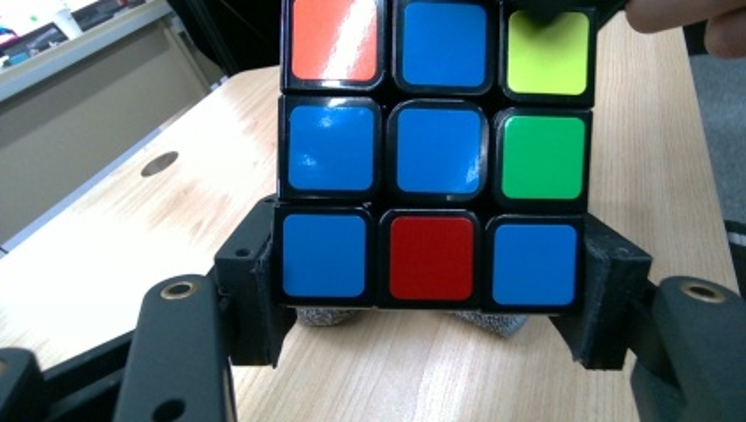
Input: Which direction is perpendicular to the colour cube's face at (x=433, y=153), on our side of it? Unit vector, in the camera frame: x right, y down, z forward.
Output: [-0.02, 0.08, -1.00]
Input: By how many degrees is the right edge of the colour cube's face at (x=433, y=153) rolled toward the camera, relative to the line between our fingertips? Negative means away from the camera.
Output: 1
